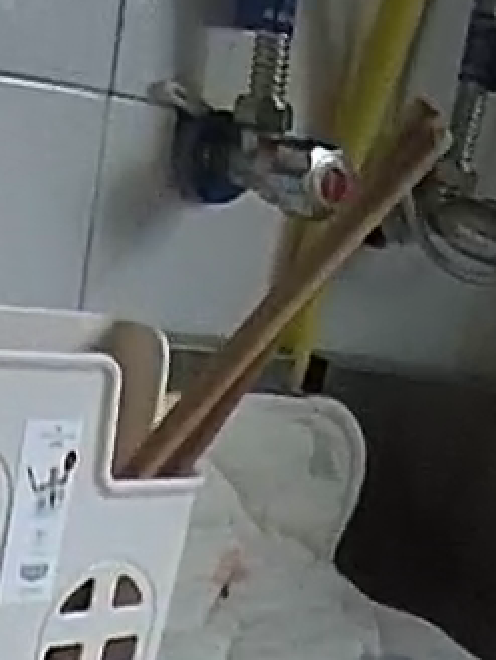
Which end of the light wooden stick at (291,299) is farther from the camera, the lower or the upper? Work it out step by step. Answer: Ends: upper (442,116); lower (139,488)
Axis, lower to upper (right, down, forward): (0.57, -0.73, -0.39)
Result: the lower end
